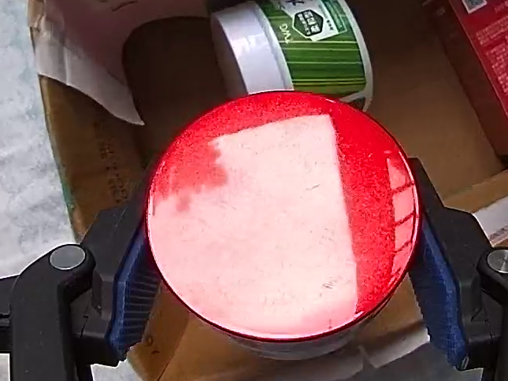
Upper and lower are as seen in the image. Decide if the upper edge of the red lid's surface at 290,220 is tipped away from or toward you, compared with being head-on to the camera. Away.
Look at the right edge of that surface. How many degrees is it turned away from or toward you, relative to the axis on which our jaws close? 2 degrees toward.
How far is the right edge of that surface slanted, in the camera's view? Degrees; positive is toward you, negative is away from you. 2
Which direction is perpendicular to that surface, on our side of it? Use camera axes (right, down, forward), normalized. (-0.09, -0.34, -0.94)
